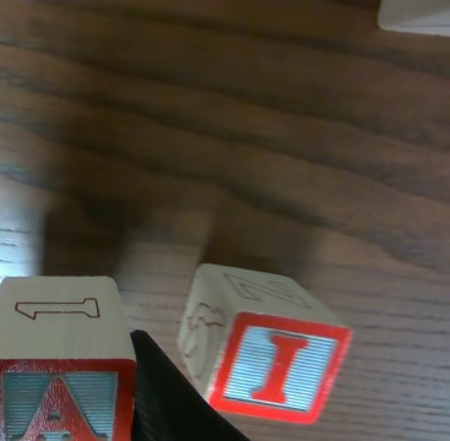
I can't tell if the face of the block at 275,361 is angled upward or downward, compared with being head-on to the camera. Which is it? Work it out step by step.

Normal (right, down, forward): x=0.31, y=0.27, z=-0.91
Result: Down

